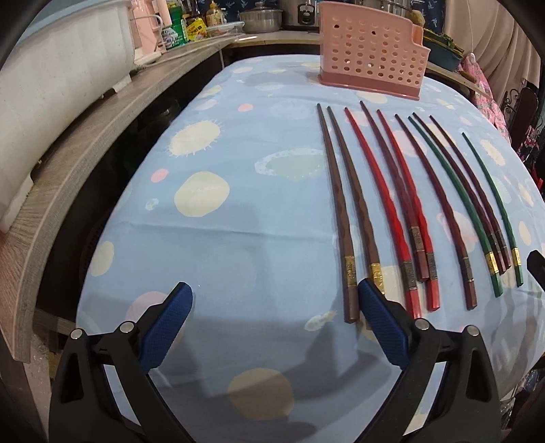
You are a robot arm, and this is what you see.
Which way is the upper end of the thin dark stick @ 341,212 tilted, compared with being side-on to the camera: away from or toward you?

away from me

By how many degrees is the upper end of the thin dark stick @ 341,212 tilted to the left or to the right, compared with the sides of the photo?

to the left by 9°

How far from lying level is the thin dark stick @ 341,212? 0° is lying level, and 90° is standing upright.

0°

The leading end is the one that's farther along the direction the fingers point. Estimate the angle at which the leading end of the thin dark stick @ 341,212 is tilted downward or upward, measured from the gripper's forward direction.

upward by 42°

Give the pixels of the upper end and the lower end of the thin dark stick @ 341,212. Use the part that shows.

318,103 and 351,323

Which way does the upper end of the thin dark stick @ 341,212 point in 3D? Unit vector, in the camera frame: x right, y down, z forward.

(0.06, -0.85, 0.53)

